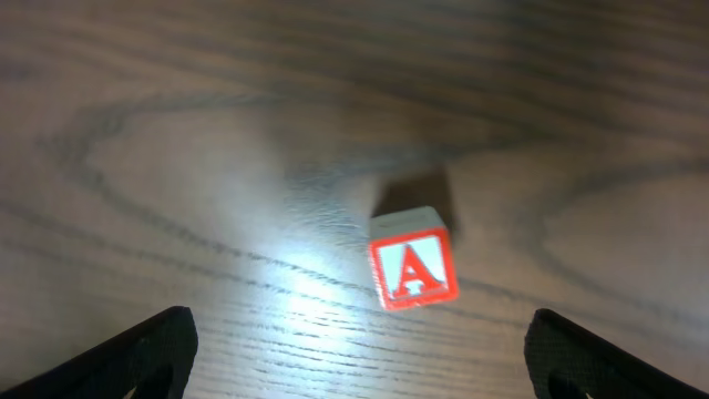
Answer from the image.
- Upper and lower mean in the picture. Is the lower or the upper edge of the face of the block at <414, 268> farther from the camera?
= lower
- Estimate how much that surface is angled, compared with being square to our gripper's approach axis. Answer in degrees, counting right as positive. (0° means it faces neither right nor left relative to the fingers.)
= -2
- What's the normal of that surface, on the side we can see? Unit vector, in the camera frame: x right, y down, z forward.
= [-0.05, 0.23, -0.97]
